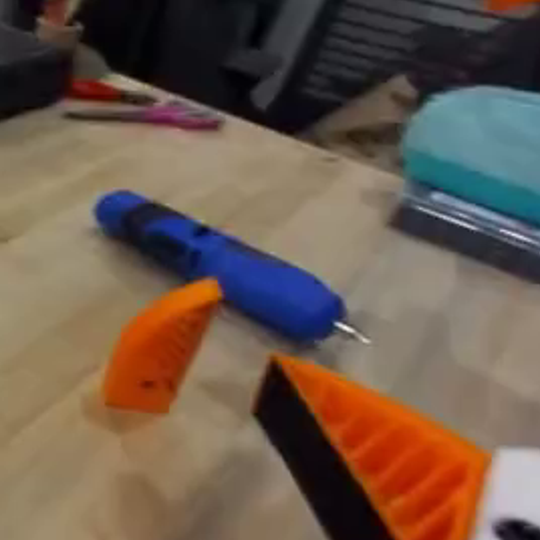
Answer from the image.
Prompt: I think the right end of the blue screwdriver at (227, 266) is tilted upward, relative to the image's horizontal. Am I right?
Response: no

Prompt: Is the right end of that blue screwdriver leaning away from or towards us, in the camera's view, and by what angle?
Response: 20° towards us

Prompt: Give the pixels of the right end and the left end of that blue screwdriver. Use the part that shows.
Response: (369, 341) and (100, 199)

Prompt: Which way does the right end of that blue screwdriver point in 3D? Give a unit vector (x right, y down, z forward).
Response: [0.83, 0.48, -0.29]

